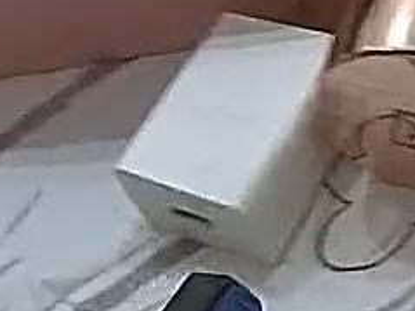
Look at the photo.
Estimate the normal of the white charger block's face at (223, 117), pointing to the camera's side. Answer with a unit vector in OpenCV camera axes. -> [-0.42, -0.60, -0.69]
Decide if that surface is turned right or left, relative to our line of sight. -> left
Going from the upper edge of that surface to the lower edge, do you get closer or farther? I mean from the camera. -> closer
